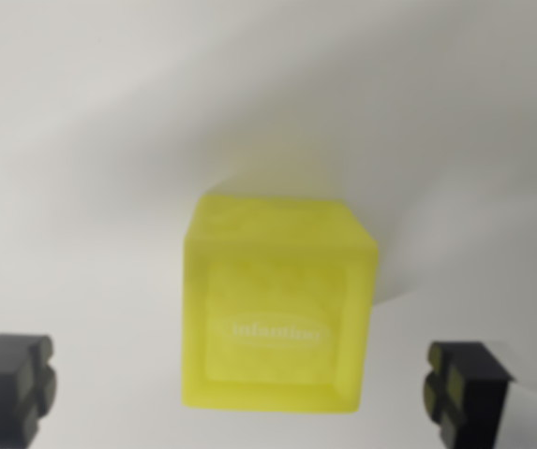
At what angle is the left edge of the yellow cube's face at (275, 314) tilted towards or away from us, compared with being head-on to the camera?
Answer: 4° towards
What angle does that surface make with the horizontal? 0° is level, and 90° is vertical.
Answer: 1°
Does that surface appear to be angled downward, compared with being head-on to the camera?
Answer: Yes
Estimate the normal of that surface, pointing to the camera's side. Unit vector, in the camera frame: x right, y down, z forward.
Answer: x=0.05, y=0.27, z=-0.96
